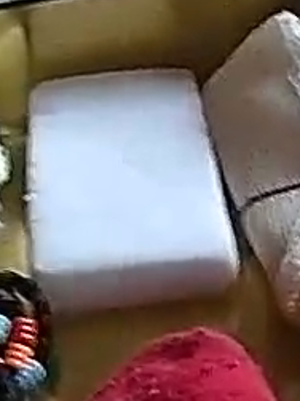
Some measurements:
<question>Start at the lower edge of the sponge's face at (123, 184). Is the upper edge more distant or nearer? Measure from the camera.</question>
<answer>More distant.</answer>
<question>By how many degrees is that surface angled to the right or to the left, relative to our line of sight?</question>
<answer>5° left.</answer>
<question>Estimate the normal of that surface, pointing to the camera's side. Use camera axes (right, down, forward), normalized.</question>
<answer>(-0.04, -0.75, -0.66)</answer>
